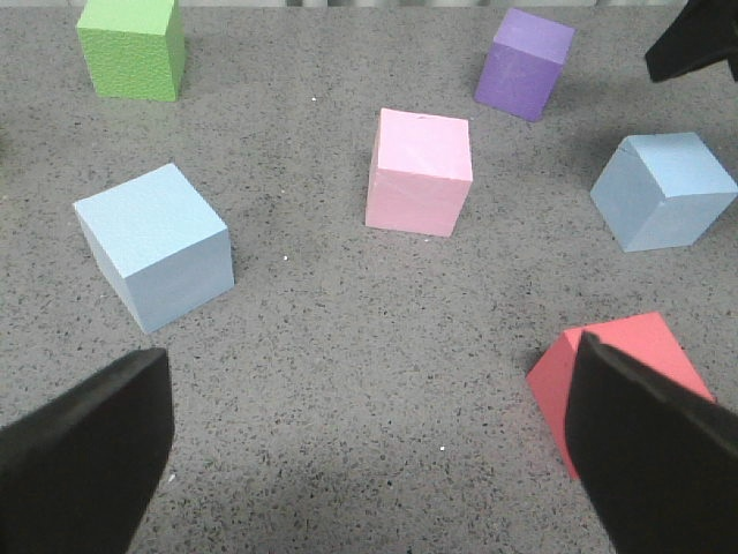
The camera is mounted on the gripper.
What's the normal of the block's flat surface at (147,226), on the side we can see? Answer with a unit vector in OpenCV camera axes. [0.13, -0.56, -0.82]
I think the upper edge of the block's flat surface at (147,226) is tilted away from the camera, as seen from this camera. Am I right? yes
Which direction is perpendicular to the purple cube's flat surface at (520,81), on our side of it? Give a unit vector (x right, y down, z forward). [-0.38, 0.73, -0.56]
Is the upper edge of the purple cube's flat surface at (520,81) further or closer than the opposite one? closer
